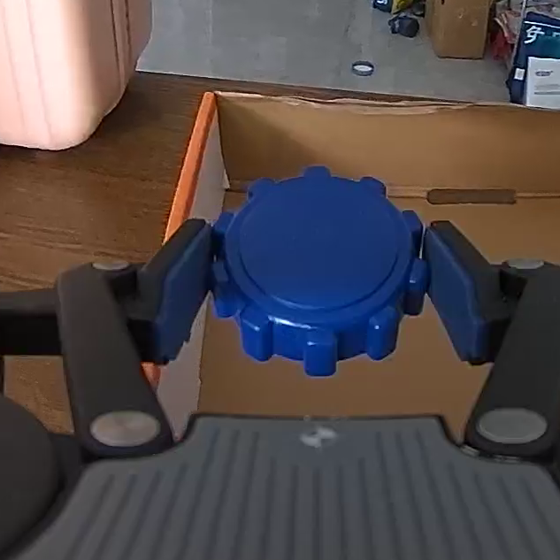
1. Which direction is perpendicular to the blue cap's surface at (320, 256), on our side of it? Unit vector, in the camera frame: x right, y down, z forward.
(-0.05, -0.62, -0.78)
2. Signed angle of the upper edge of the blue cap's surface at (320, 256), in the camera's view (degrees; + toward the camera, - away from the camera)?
-40
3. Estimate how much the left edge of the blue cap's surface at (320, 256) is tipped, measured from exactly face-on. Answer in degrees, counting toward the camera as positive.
-1
